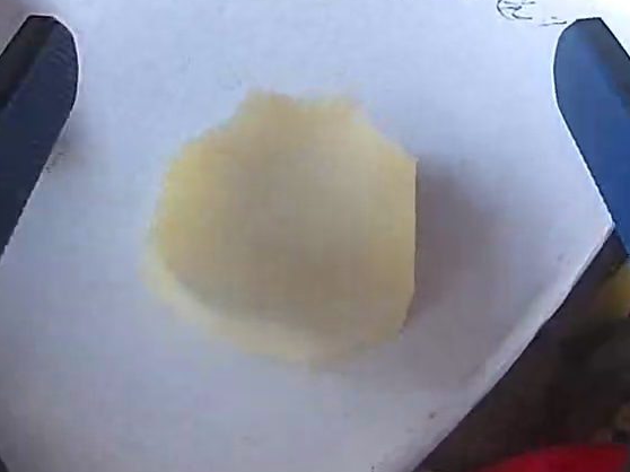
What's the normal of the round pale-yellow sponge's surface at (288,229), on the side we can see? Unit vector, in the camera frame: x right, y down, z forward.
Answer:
(0.03, -0.36, -0.93)
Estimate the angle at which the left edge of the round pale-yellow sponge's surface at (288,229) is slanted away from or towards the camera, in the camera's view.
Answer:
0°.
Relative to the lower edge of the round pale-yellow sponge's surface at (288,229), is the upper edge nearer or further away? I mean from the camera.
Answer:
Further away.
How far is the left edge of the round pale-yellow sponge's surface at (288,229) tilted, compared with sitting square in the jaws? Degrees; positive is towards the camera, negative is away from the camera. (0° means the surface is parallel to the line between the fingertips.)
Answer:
1
